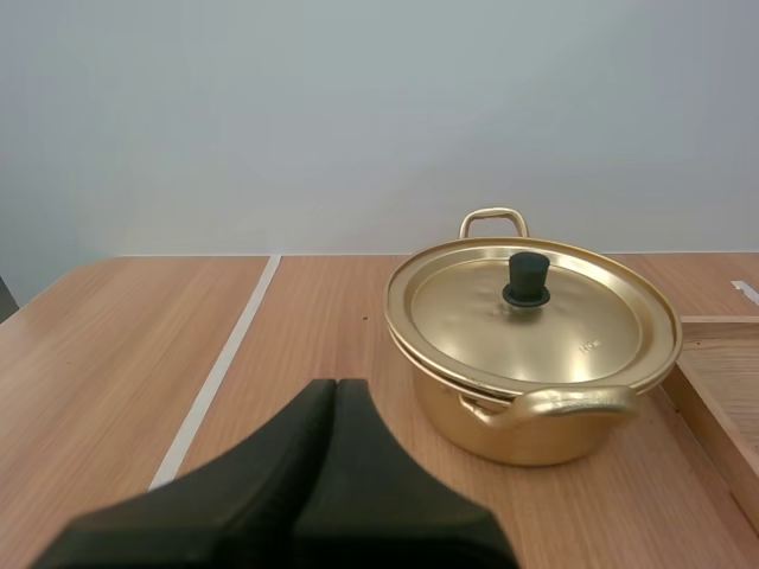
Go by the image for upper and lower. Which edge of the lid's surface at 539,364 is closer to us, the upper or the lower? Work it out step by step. Normal (right, down, forward): x=-0.05, y=-0.86, z=-0.50
Result: lower
